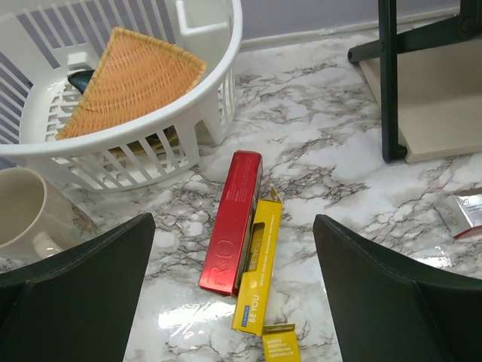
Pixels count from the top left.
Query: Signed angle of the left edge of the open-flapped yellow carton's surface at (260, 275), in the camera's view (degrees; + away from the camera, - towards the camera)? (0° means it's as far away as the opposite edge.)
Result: 2
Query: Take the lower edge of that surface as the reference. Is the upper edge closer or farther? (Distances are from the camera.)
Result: Farther
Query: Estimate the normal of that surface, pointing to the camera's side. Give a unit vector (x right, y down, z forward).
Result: [-0.09, -0.46, -0.89]
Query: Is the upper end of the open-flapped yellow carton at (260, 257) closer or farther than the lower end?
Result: Farther
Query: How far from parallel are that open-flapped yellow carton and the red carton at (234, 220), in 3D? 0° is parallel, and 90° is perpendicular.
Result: 1 deg
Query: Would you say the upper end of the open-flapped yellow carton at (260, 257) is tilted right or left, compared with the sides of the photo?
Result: Right
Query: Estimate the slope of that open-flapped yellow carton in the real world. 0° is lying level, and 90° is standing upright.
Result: 0 deg
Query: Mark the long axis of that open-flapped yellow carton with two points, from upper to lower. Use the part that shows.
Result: (272, 188) and (246, 332)
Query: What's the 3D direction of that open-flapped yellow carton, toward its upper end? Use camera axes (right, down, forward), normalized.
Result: [0.21, -0.87, 0.44]
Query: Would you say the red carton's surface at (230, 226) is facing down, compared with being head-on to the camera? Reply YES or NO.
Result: NO
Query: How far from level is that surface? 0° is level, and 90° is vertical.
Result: 1 deg
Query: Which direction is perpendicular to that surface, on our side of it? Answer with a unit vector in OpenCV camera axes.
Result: [-0.08, -0.45, -0.89]
